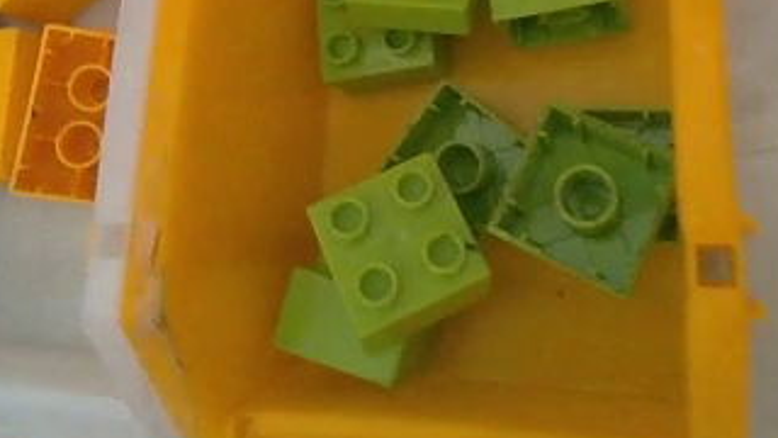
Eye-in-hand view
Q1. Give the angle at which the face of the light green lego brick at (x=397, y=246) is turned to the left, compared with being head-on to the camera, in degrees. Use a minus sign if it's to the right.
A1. 6

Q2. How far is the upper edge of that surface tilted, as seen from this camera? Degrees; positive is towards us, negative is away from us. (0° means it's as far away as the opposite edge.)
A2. -4

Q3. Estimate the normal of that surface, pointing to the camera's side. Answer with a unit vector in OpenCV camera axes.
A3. x=-0.12, y=-0.10, z=-0.99

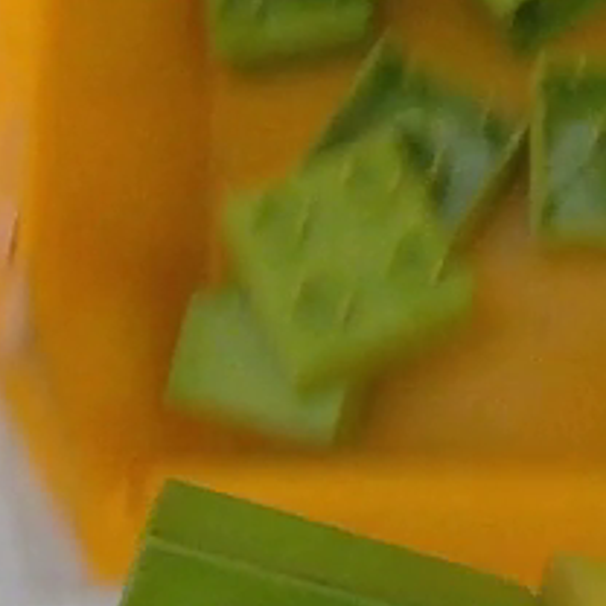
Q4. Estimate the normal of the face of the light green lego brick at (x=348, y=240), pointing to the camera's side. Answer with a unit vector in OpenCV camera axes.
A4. x=-0.02, y=-0.17, z=-0.99

